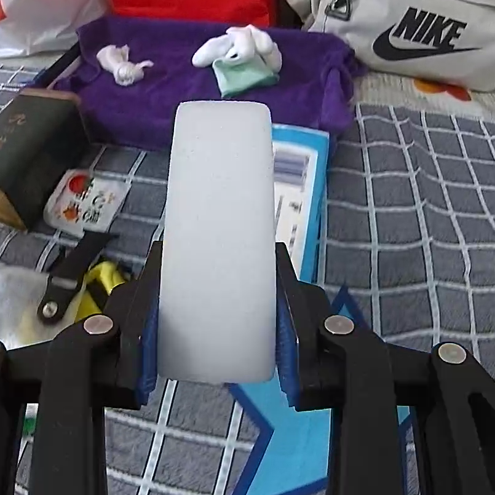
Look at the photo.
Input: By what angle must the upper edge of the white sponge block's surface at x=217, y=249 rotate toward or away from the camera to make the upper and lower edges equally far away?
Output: Turn it toward the camera by 12 degrees
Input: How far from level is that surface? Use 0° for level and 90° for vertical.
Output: 19 degrees
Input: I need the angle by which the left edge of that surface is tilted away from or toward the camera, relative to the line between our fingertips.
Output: 0 degrees
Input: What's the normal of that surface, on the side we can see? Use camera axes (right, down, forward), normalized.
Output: [0.07, -0.22, -0.97]
